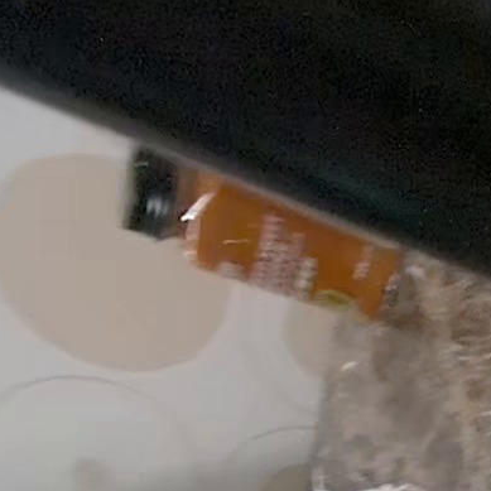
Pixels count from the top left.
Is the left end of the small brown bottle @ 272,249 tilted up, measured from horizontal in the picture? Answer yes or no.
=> yes
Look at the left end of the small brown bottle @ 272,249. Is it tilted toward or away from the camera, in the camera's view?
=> toward the camera
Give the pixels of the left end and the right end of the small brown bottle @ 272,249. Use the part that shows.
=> 124,192 and 398,297
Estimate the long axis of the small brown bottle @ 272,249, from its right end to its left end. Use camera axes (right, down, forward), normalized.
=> (-0.95, -0.27, -0.15)
